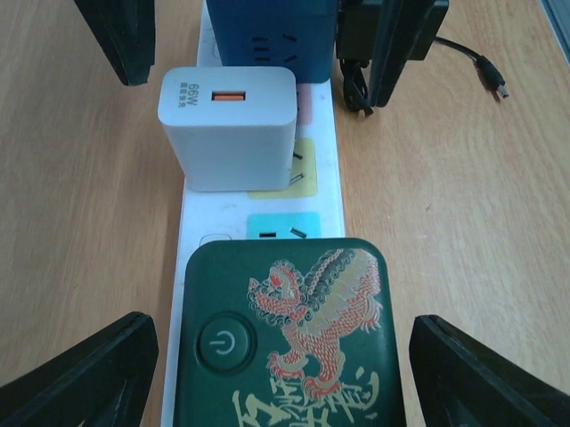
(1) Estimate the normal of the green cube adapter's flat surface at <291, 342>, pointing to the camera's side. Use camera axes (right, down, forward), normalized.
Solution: [-0.03, -0.39, -0.92]
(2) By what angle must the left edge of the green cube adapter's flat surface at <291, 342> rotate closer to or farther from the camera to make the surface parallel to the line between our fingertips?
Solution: turn it closer to the camera by 1 degree
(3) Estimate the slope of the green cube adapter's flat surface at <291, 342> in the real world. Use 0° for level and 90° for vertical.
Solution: 0 degrees
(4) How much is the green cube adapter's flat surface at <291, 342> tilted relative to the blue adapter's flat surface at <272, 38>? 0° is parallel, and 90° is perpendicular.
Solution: 89 degrees
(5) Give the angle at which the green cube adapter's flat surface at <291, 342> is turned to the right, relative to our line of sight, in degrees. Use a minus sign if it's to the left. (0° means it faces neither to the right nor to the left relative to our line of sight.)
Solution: 0
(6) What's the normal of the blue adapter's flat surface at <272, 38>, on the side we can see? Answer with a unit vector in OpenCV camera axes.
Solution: [0.05, 0.93, -0.38]
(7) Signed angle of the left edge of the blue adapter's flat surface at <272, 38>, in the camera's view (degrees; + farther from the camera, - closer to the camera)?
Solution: -2
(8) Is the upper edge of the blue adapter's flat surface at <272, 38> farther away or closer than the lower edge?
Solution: closer
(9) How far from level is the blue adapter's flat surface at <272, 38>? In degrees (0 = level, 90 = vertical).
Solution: 89 degrees
